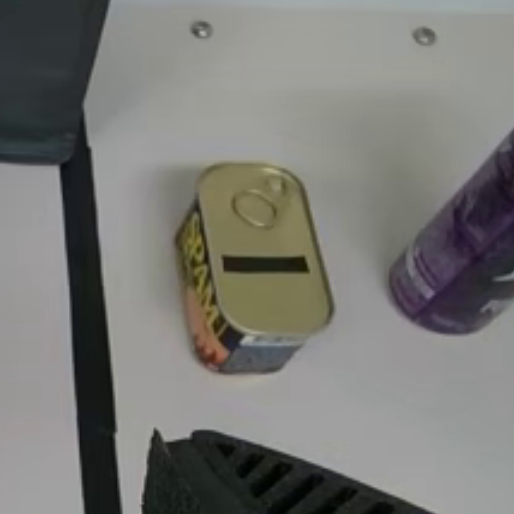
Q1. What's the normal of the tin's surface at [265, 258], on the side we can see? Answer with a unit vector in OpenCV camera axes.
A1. [0.29, -0.56, -0.77]

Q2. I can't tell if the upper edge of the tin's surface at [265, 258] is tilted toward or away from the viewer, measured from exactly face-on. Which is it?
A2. away

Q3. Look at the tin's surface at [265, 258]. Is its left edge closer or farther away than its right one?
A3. closer

